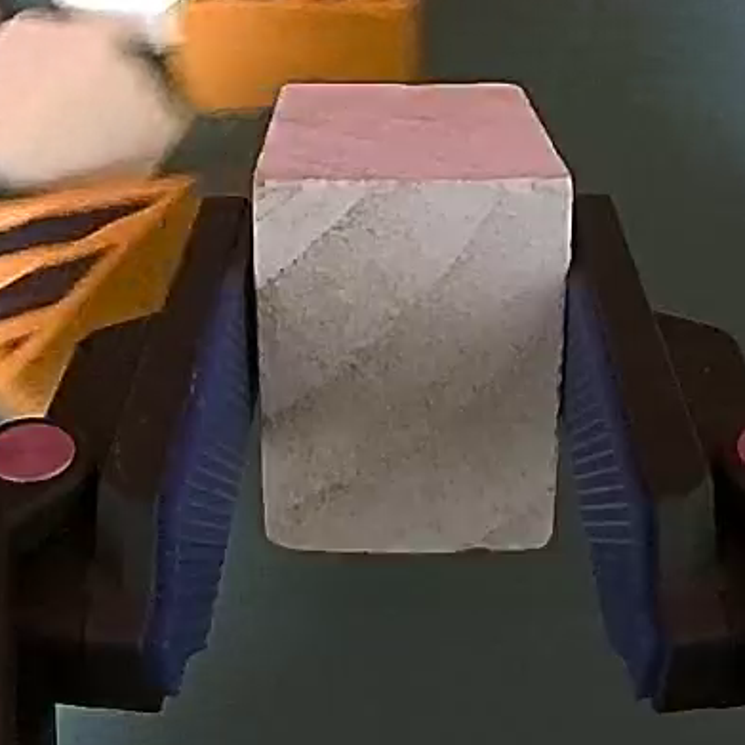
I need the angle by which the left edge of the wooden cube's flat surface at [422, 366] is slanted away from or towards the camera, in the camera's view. 0 degrees
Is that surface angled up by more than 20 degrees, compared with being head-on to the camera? no
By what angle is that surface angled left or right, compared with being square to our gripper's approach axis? 1 degree left
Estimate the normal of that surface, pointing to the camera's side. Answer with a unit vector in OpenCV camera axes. (-0.04, 0.50, -0.86)
